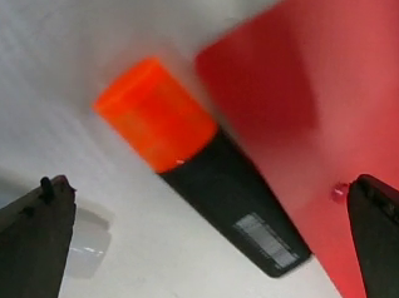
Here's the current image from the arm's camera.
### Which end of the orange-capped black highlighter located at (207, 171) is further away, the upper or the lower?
lower

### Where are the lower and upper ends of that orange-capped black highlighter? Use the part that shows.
(297, 270) and (121, 74)

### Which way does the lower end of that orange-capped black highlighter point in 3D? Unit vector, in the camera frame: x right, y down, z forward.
[0.59, 0.66, 0.47]

